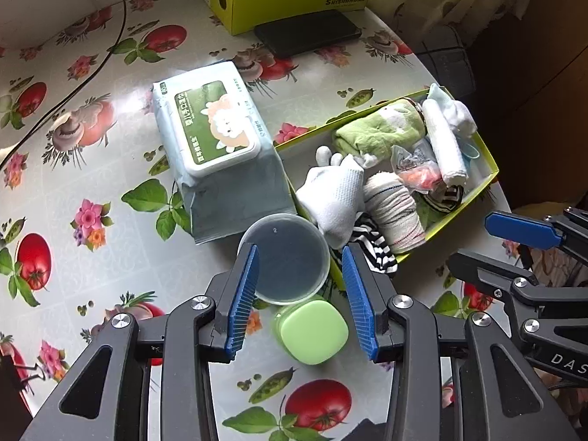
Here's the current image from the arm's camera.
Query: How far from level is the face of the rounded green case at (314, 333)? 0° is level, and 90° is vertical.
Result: 1 degree
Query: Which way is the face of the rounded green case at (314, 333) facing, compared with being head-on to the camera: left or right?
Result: right
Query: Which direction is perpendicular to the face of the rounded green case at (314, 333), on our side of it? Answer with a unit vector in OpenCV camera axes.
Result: [0.16, -0.23, -0.96]
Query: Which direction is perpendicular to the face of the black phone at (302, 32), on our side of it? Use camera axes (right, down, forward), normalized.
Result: [0.16, -0.20, -0.97]
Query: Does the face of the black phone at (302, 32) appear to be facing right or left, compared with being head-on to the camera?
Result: right
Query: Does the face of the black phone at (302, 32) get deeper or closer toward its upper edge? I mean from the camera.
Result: deeper
